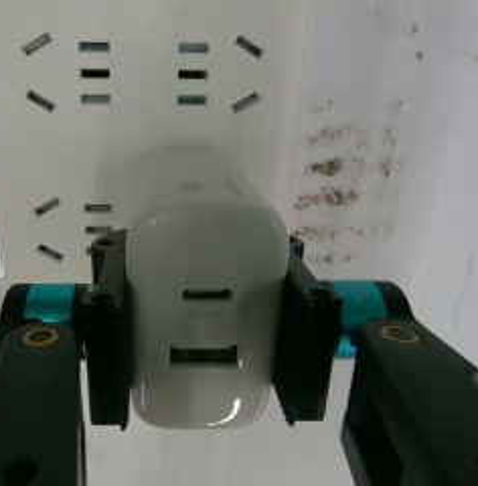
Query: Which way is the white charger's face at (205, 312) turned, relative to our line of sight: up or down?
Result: Down.
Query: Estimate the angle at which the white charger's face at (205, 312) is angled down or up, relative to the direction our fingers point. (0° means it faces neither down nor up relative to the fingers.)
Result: 1 degree down.
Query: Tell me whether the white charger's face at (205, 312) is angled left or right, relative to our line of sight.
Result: Right.
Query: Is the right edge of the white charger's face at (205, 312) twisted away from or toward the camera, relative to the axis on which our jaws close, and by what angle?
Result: 1 degree away.
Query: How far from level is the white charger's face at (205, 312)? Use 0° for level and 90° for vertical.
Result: 1 degree.
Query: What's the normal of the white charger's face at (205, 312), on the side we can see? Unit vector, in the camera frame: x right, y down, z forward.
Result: (0.22, 0.33, -0.92)
